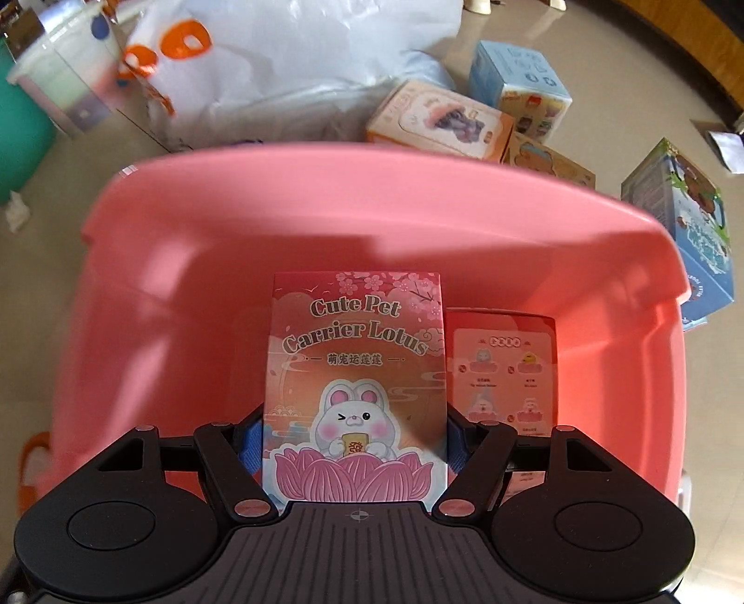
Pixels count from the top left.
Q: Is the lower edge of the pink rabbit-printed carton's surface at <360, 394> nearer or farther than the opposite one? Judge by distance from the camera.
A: Nearer.
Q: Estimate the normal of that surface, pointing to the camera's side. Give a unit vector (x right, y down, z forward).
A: [0.03, -0.42, -0.91]
